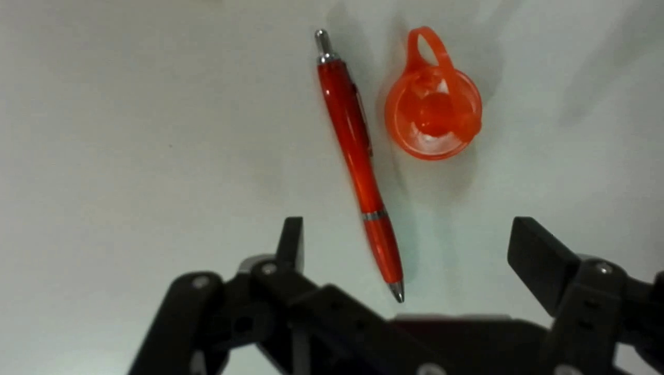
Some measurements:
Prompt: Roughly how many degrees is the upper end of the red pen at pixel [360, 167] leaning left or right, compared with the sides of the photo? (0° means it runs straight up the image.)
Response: left by 16 deg

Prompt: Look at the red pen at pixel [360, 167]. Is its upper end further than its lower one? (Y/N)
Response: N

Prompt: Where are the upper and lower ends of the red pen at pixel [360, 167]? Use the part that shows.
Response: [320, 29] and [400, 302]

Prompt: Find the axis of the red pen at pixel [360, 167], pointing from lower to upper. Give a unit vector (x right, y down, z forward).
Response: (-0.29, -0.90, -0.31)

